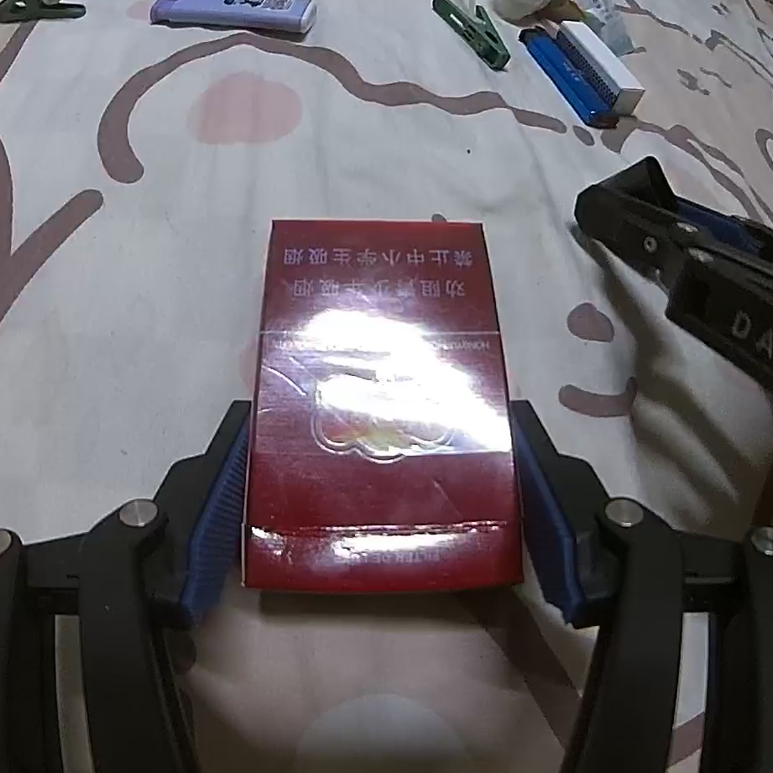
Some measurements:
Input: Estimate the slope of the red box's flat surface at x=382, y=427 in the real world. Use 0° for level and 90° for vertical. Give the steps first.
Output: Normal (right, down, forward): x=0.05, y=-0.33, z=-0.94
Up: x=0.23, y=-0.37, z=-0.90
Result: 11 degrees
